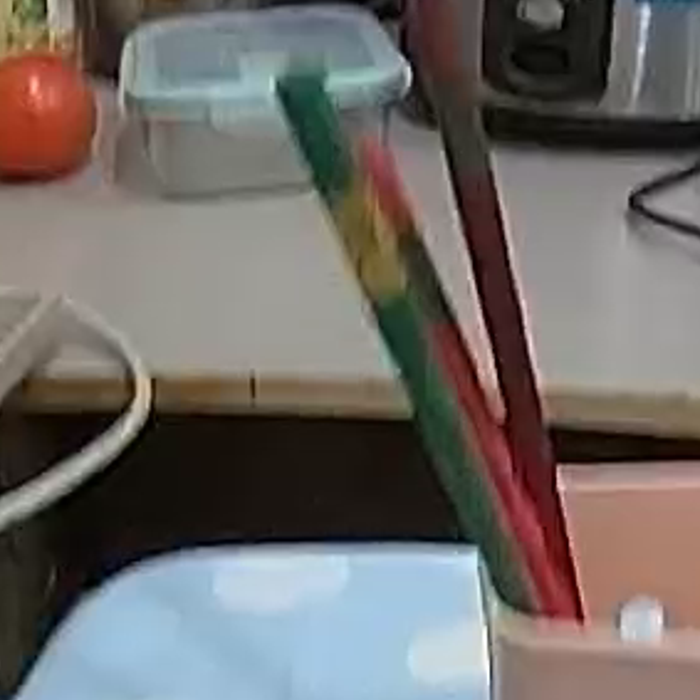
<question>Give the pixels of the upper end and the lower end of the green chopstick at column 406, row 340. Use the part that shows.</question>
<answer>column 294, row 66 and column 518, row 616</answer>
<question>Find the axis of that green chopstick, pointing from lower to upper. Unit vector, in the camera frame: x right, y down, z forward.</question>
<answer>(-0.37, -0.86, -0.36)</answer>
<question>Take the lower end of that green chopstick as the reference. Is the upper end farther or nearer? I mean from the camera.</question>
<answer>Nearer</answer>
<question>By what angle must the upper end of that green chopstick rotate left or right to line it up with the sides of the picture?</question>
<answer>Turn it right by 22 degrees</answer>
